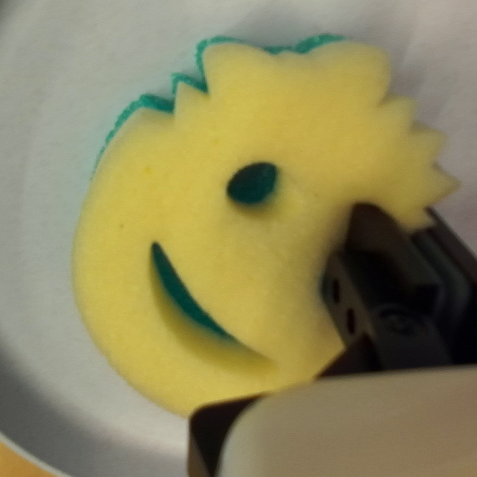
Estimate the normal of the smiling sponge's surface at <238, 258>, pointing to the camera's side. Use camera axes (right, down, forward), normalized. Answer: [0.16, 0.36, -0.92]
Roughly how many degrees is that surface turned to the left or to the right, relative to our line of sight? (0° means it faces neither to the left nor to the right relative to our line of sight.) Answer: Right by 10 degrees.
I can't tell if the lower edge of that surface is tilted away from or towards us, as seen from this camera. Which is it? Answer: Away.
